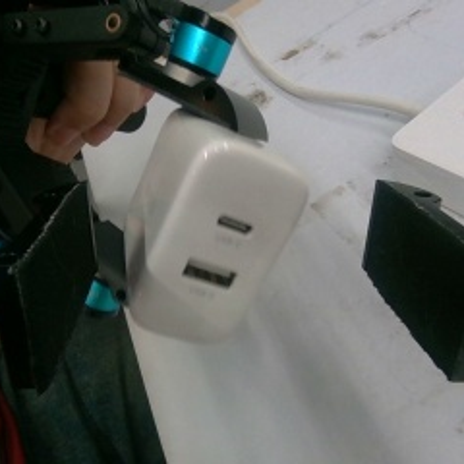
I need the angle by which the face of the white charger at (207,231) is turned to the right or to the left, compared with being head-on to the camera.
to the right by 2°

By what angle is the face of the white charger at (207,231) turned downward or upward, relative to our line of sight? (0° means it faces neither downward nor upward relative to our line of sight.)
downward by 25°

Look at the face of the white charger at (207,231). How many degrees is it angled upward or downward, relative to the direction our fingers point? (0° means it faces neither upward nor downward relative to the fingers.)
downward by 7°

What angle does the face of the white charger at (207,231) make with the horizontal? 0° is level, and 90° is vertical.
69°

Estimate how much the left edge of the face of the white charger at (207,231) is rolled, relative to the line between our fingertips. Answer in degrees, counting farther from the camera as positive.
-1

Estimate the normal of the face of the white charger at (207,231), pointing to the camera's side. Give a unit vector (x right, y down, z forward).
(0.09, 0.42, -0.90)

